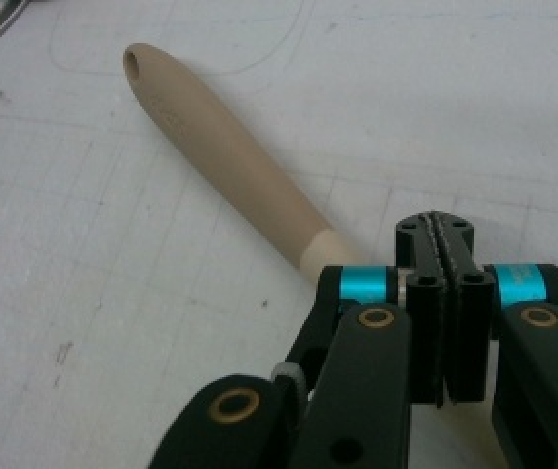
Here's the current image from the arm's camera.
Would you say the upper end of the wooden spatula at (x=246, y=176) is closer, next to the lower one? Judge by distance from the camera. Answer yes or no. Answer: no
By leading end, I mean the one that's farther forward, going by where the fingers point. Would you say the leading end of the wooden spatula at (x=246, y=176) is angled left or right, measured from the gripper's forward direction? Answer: left
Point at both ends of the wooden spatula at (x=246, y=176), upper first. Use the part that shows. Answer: (x=125, y=50) and (x=345, y=279)
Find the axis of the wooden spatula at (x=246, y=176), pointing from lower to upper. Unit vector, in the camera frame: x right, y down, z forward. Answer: (-0.62, -0.68, 0.40)
